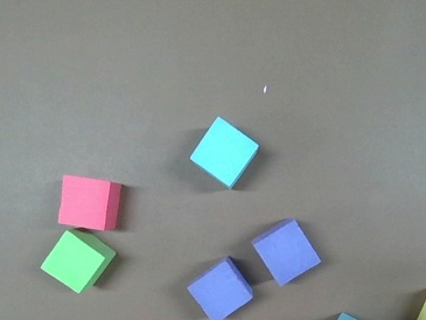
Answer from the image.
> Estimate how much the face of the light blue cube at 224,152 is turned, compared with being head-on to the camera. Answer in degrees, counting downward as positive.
-7
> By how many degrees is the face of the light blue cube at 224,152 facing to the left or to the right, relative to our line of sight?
To the left by 2 deg
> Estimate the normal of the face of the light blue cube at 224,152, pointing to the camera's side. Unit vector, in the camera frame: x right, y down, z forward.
x=-0.05, y=-0.11, z=-0.99
